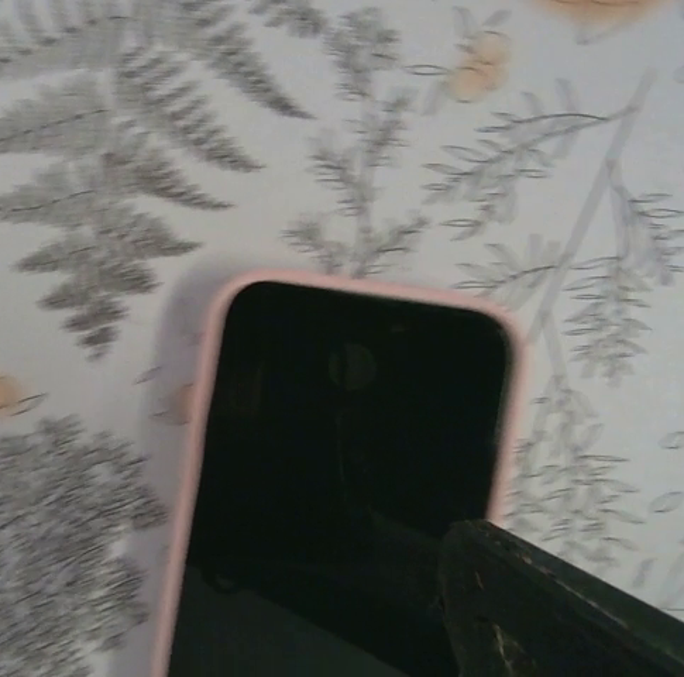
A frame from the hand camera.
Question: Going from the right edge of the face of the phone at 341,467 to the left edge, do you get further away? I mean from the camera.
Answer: no

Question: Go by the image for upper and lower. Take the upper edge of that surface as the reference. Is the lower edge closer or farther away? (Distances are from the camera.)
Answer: farther away

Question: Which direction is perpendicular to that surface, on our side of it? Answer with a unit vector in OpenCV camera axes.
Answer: (0.20, 0.13, -0.97)

